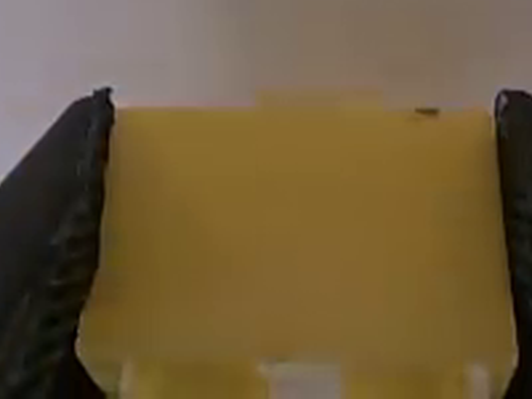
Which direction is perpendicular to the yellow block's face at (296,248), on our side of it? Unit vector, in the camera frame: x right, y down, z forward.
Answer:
x=-0.09, y=-0.26, z=-0.96
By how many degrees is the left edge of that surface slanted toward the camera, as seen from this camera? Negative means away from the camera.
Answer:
-4
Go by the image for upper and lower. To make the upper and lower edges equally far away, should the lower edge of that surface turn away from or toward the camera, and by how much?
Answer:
turn it away from the camera by 13 degrees
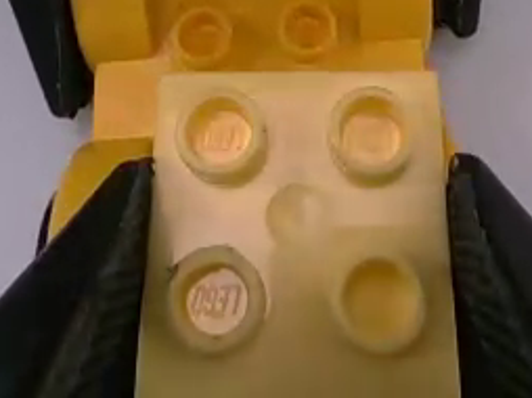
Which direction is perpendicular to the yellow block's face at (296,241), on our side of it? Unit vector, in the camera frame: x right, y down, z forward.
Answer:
x=-0.10, y=-0.13, z=-0.99
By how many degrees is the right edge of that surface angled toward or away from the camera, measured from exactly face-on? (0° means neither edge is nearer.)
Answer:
toward by 4 degrees
